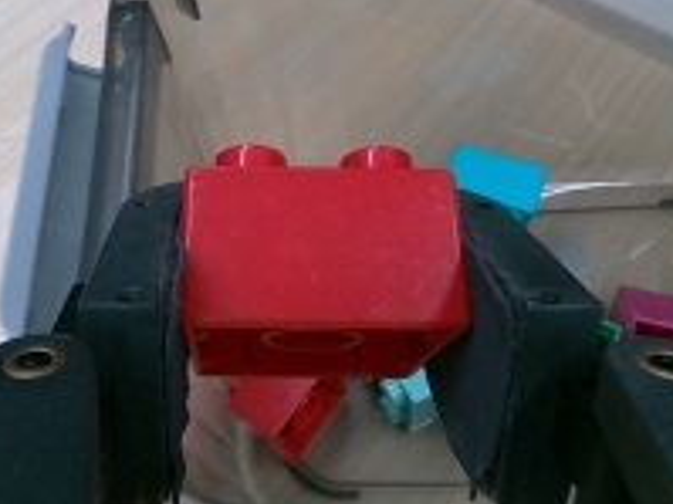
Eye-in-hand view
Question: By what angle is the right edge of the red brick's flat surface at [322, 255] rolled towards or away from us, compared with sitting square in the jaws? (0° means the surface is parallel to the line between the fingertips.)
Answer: 0°.

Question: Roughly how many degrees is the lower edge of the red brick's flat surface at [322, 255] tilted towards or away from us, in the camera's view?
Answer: 22° towards.

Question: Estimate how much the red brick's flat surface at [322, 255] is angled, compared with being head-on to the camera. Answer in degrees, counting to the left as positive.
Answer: -6

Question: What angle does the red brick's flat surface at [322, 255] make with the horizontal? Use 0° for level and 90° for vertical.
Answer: 8°.

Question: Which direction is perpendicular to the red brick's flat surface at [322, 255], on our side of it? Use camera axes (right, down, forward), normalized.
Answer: (0.11, -0.38, -0.92)

